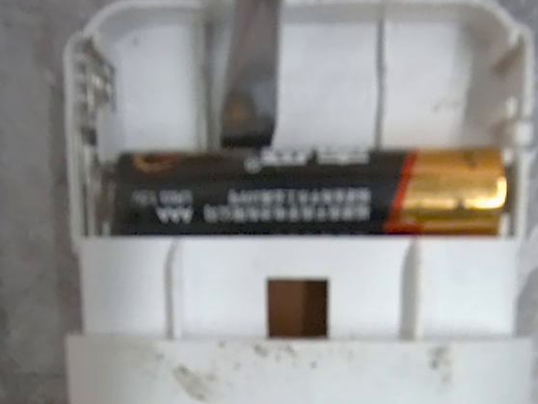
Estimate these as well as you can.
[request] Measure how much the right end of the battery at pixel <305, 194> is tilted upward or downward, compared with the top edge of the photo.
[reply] 0°
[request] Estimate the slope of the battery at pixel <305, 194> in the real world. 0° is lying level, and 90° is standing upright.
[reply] 1°
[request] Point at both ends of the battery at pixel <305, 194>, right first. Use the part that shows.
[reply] <508, 194> and <103, 195>
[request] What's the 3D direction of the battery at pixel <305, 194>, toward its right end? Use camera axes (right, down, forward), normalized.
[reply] x=1.00, y=-0.01, z=-0.04
